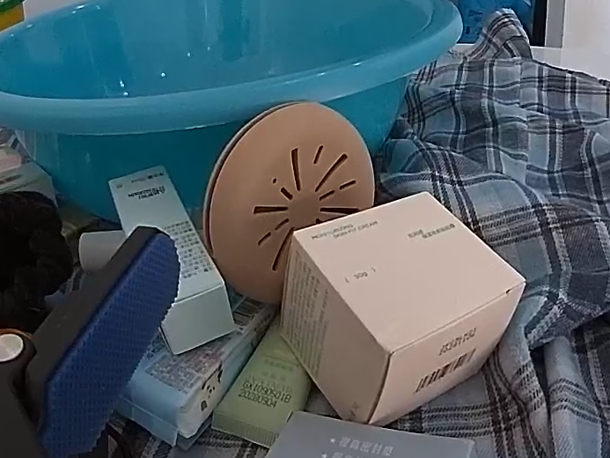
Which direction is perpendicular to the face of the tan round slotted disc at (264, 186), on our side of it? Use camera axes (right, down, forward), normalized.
[0.64, 0.26, -0.73]
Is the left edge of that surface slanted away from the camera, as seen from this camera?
No.
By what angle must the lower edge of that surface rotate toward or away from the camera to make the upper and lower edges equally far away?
Turn it 15 degrees toward the camera.
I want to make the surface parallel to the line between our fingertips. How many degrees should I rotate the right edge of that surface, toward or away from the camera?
Turn it 49 degrees toward the camera.
